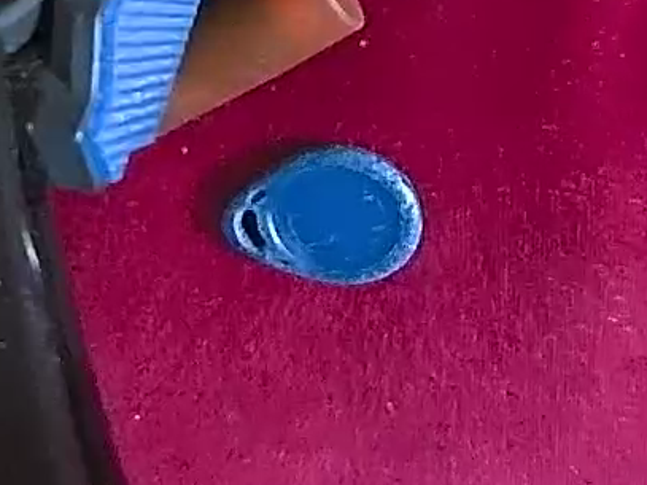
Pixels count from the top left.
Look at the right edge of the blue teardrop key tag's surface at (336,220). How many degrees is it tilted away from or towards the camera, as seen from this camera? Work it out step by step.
Normal (right, down, forward): (-0.11, 0.41, -0.90)
Result: 6 degrees towards the camera

